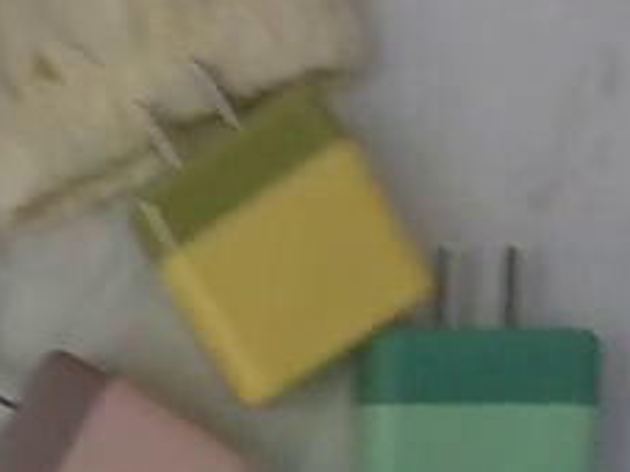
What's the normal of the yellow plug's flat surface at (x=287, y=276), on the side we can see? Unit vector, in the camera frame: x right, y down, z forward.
x=0.10, y=-0.13, z=-0.99
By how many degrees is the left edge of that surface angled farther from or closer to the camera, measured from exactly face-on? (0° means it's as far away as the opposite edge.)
5° closer.
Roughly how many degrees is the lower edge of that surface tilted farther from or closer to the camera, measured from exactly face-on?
6° closer.
